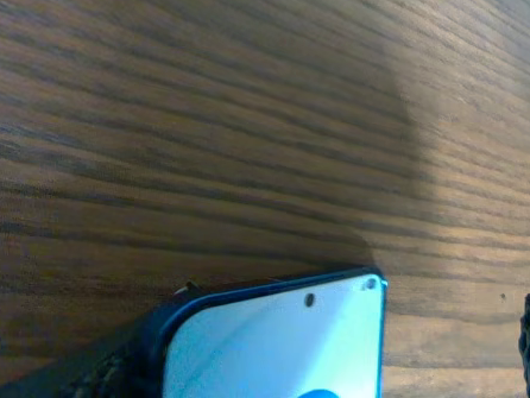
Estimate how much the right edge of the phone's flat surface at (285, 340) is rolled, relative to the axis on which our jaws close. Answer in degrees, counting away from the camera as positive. 39
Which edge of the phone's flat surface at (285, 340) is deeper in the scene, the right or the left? The right edge
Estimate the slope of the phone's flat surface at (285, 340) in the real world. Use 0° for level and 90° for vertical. 5°
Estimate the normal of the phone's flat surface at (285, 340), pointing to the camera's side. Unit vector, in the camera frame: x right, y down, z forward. x=0.42, y=0.01, z=-0.91
